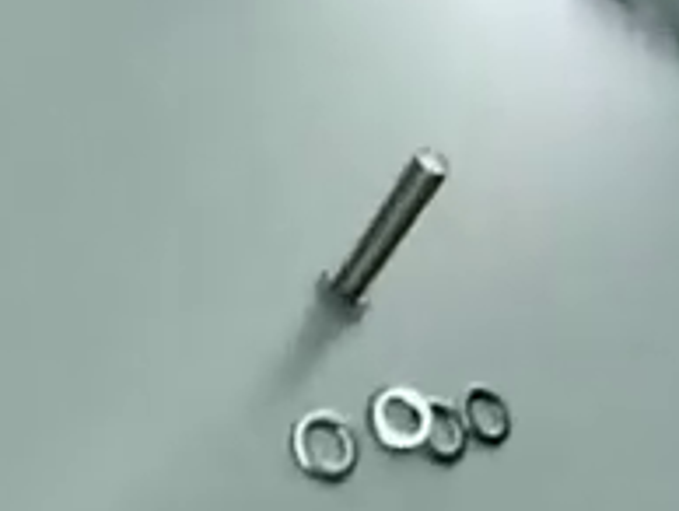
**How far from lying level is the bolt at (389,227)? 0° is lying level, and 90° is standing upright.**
87 degrees

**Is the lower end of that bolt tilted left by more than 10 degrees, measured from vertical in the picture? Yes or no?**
Yes

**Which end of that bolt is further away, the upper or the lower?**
The lower end

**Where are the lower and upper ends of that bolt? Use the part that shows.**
(337,301) and (438,154)

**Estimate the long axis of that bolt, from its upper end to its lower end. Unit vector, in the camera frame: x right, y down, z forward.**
(-0.38, 0.56, 0.73)

